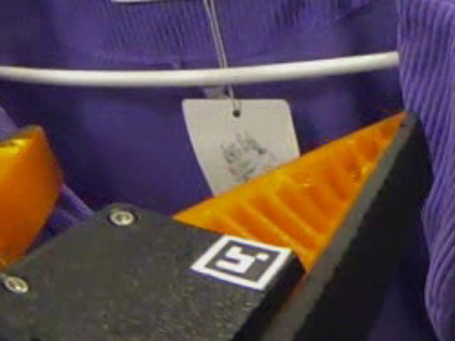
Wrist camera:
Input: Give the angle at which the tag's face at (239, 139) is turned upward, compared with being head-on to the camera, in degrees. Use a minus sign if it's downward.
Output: -20
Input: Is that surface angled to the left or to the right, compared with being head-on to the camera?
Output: left
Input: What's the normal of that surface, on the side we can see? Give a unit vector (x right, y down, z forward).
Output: (-0.27, 0.39, -0.88)
